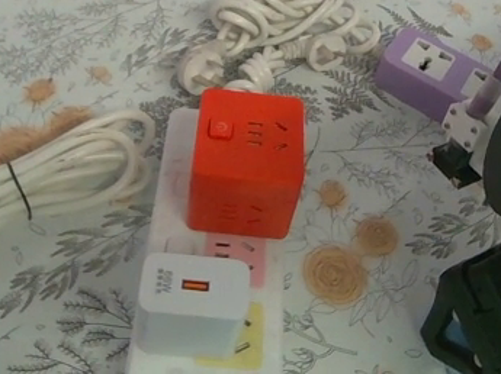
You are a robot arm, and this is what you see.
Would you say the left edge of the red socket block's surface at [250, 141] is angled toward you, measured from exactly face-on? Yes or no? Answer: Yes.
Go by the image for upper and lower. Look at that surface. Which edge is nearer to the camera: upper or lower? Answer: Lower.
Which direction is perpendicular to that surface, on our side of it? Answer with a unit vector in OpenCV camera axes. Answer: x=0.12, y=-0.52, z=-0.85
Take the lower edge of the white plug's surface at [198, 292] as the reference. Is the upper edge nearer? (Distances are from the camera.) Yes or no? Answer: No.
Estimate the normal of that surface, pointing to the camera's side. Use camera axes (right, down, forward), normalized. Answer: x=0.13, y=-0.52, z=-0.84
